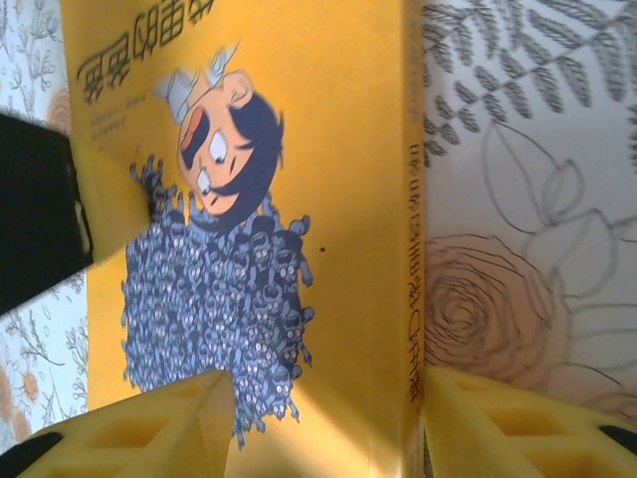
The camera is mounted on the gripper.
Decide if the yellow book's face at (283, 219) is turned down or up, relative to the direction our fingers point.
up
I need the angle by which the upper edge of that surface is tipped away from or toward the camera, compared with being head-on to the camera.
1 degree toward
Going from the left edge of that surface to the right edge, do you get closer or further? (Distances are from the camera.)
closer
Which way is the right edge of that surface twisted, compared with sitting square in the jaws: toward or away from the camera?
toward
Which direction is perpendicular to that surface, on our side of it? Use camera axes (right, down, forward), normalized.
x=-0.55, y=0.05, z=-0.83
